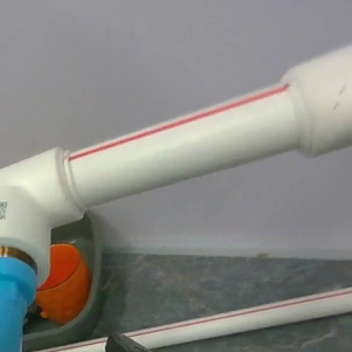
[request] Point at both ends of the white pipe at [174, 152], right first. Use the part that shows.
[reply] [296, 115] and [73, 183]
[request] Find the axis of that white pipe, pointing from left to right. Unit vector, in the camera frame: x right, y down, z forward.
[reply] (0.97, -0.25, -0.07)
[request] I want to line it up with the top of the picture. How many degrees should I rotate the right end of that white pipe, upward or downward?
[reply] turn it 17 degrees down
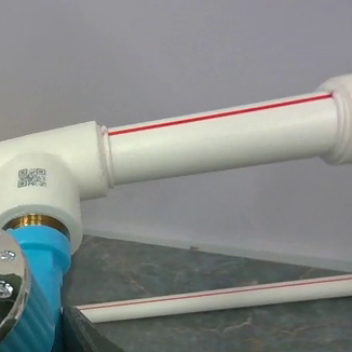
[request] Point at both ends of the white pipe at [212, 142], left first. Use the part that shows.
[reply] [111, 160] and [337, 120]
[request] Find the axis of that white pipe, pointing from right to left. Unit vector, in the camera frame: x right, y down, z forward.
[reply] (-0.99, 0.13, -0.10)
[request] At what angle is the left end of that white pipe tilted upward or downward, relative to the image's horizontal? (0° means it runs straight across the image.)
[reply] 10 degrees down
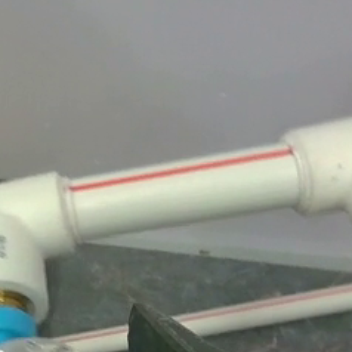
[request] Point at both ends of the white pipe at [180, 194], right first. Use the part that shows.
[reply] [297, 172] and [74, 214]
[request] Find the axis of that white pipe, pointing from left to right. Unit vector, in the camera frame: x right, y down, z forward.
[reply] (0.98, -0.18, 0.11)
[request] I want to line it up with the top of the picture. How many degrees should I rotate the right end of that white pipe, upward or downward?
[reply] turn it 11 degrees down
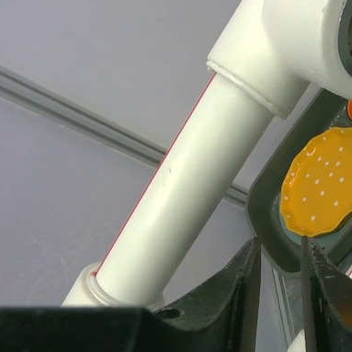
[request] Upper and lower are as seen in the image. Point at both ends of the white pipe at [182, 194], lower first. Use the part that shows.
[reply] [115, 306] and [245, 91]
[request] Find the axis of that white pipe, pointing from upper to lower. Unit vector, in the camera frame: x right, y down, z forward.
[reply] (-0.48, 0.84, 0.26)
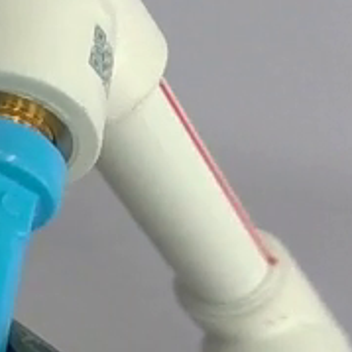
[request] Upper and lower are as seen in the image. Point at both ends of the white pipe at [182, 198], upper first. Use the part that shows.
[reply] [127, 102] and [239, 298]
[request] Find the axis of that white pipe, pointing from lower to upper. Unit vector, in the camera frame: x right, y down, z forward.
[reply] (-0.34, -0.63, -0.70)
